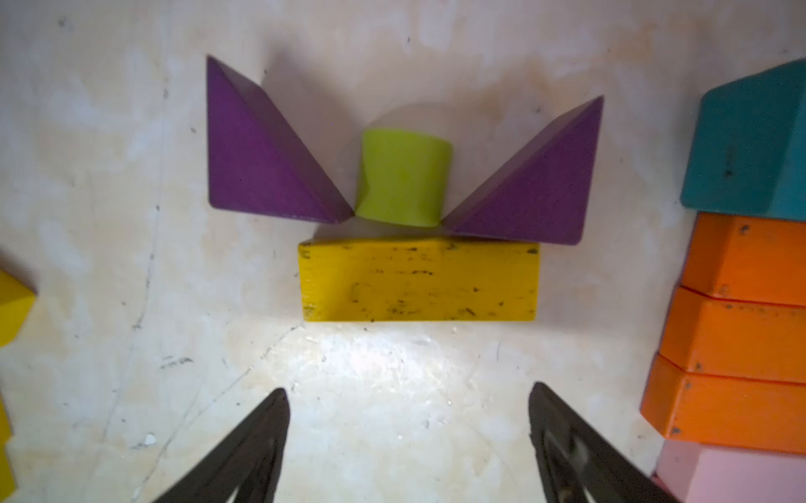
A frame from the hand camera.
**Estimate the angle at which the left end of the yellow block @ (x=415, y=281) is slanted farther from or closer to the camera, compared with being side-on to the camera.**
0°

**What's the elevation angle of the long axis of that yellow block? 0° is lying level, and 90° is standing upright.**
2°

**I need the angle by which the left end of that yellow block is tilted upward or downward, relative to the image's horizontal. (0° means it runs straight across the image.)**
up by 1°

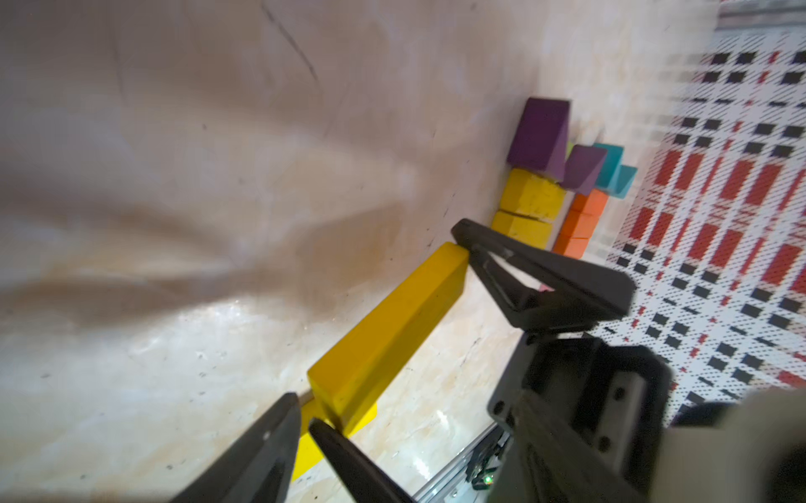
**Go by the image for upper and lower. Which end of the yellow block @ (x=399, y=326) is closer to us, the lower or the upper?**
lower

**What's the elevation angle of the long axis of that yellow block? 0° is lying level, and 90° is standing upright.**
10°

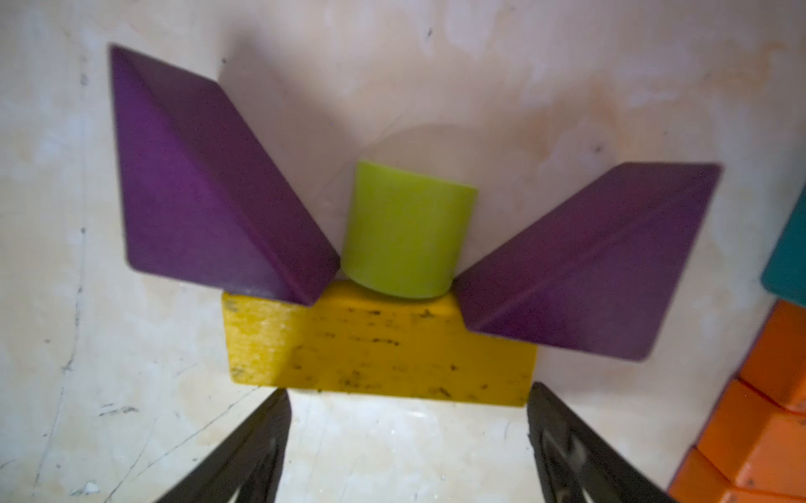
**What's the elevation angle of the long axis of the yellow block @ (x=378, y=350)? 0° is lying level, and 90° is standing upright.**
0°

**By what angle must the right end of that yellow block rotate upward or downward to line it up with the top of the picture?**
turn it up by 7°

